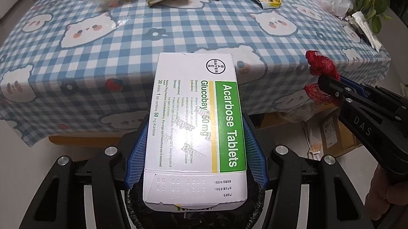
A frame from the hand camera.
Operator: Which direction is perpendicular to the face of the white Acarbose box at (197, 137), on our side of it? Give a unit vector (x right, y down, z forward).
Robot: [0.09, -0.39, -0.91]
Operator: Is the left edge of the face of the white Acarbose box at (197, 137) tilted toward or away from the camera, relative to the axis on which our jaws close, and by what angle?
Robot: toward by 2°
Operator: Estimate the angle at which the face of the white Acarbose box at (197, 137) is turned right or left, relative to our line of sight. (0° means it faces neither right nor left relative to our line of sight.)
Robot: right by 4°
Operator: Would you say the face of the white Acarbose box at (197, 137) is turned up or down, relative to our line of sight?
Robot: up
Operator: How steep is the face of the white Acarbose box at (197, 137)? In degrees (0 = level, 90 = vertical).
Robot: 4°
